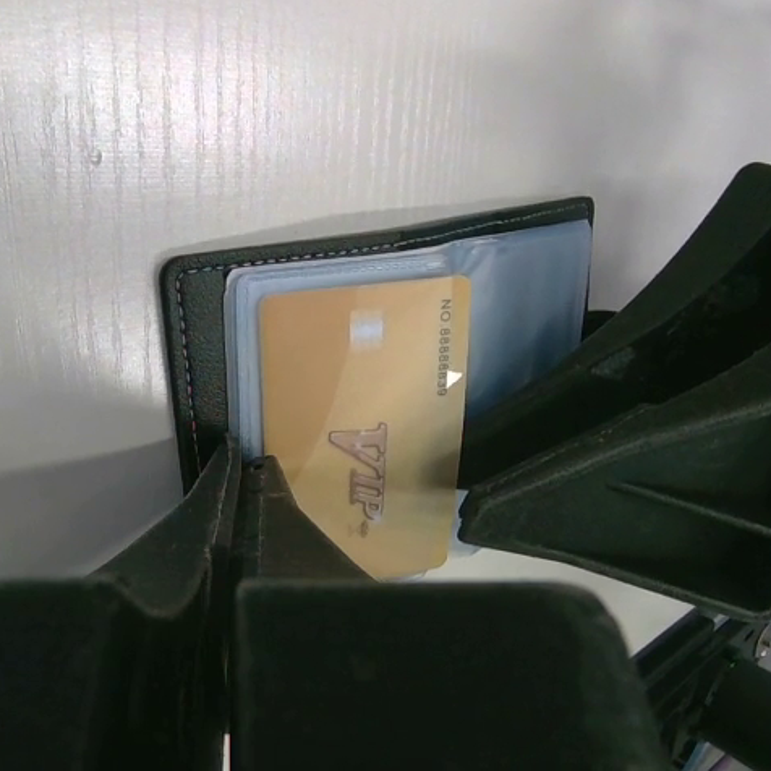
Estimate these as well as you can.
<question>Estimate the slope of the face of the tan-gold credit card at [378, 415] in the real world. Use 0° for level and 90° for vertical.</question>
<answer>16 degrees</answer>
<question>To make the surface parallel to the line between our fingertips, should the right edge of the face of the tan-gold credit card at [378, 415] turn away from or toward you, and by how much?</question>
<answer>turn it toward me by 19 degrees</answer>
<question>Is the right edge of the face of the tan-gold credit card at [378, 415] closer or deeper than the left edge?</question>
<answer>deeper</answer>
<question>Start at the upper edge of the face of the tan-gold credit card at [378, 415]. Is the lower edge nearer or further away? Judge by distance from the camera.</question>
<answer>further away</answer>
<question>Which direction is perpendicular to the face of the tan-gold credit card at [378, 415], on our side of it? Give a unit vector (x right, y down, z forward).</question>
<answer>x=0.46, y=0.30, z=-0.84</answer>
